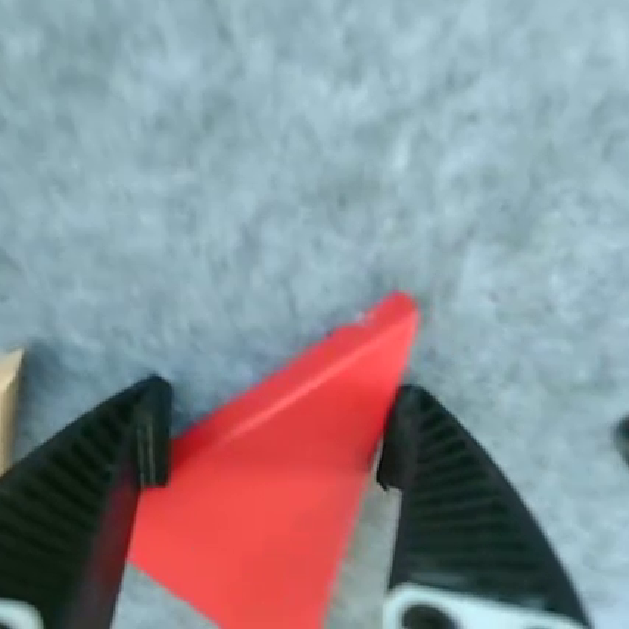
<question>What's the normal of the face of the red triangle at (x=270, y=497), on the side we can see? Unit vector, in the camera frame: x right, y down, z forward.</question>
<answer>x=0.21, y=0.52, z=-0.83</answer>
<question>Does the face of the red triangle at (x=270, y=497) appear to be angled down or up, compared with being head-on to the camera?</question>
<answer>down</answer>
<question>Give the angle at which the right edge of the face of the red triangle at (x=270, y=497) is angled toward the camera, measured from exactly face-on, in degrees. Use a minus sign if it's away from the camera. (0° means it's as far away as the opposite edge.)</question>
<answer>-12</answer>
